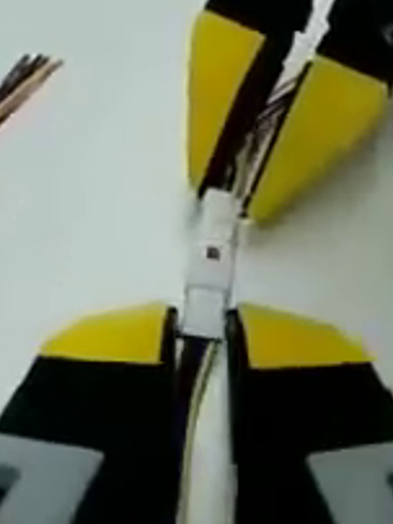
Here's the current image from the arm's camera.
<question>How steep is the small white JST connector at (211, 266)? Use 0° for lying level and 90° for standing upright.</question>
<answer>4°</answer>
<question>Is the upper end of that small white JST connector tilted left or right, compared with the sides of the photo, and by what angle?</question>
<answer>9° right</answer>
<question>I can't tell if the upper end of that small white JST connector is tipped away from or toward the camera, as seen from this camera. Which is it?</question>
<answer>away from the camera</answer>
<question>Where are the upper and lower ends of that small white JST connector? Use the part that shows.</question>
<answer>(223, 193) and (199, 337)</answer>
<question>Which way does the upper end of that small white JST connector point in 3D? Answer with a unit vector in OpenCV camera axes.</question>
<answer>(0.16, -0.88, 0.44)</answer>
